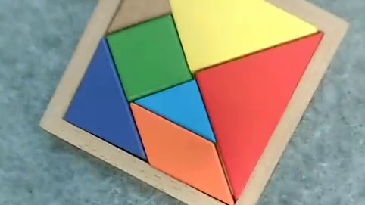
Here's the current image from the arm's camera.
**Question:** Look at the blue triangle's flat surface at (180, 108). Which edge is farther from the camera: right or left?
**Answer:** left

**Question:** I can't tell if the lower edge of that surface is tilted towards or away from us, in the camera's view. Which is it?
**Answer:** towards

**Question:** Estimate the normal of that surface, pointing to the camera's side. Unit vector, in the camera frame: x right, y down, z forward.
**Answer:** (-0.23, -0.18, -0.96)

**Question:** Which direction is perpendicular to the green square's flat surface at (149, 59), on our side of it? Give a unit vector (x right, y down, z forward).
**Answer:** (-0.22, -0.20, -0.95)

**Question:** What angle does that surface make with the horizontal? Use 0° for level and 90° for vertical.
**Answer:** 1°

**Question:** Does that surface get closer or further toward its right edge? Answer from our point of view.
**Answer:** closer

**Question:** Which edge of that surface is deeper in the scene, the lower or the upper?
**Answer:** upper

